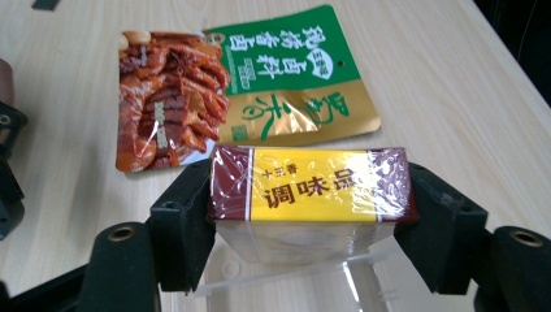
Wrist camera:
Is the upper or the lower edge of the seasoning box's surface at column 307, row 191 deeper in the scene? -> Upper
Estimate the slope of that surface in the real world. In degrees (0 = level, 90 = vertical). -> 10 degrees
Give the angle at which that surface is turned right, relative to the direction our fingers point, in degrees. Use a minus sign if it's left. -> 1
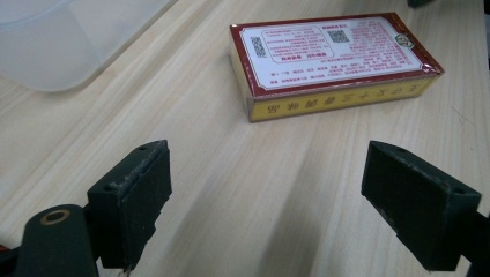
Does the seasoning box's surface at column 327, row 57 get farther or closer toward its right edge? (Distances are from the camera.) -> Farther
